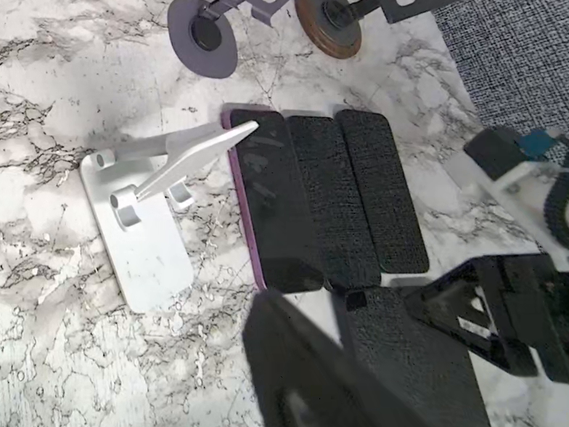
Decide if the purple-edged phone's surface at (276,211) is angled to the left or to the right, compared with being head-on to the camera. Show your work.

Normal (right, down, forward): [0.74, -0.14, -0.66]
Result: Right.

